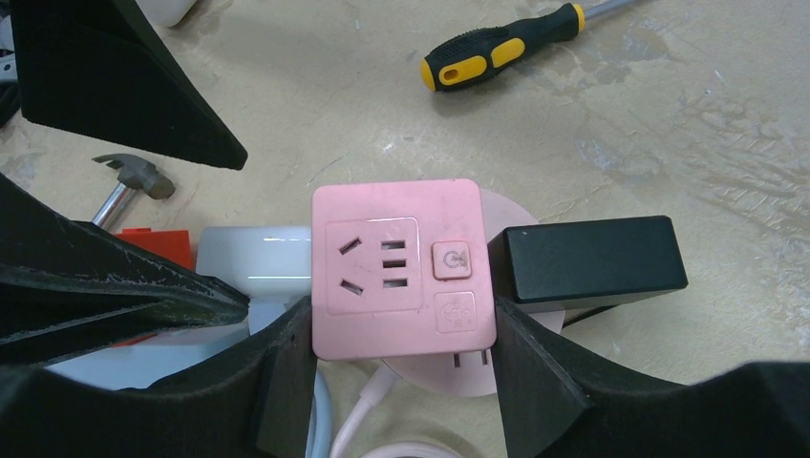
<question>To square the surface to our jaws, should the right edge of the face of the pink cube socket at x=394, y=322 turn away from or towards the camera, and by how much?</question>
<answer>Turn it 1 degree towards the camera.</answer>
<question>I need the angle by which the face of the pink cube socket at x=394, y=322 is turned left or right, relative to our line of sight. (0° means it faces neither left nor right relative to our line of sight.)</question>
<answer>1 degree left.</answer>
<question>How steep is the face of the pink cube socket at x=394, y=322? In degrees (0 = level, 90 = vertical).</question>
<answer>13 degrees.</answer>
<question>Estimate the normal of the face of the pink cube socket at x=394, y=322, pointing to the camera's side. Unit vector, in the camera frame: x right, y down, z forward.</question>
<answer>[0.00, -0.30, -0.95]</answer>
